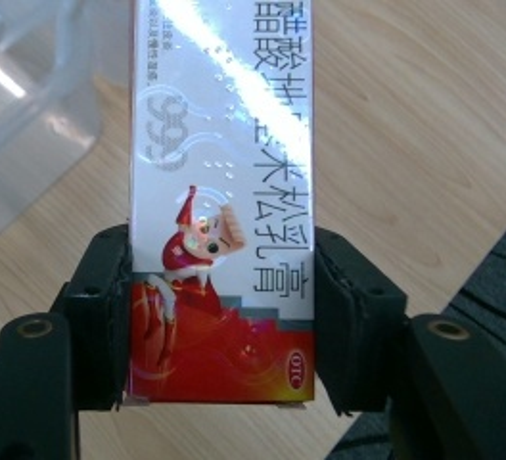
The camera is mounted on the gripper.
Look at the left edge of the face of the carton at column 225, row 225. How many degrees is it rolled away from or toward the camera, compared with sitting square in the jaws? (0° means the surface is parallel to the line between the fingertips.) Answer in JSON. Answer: {"direction": "away", "degrees": 2}
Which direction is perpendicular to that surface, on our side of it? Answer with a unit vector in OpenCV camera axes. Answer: [0.15, -0.10, -0.98]
